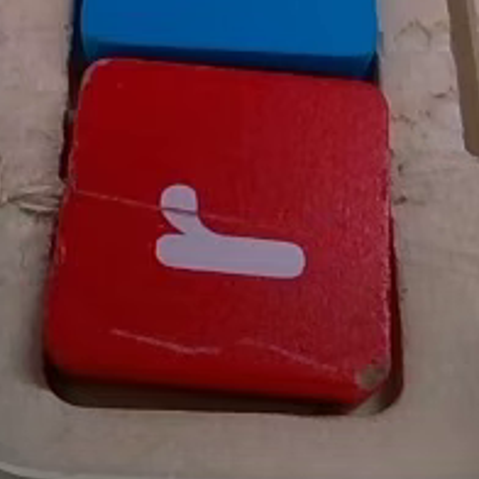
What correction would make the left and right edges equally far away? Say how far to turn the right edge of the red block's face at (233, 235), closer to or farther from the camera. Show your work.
Normal (right, down, forward): (0.12, -0.33, -0.94)
Result: turn it 7° closer to the camera
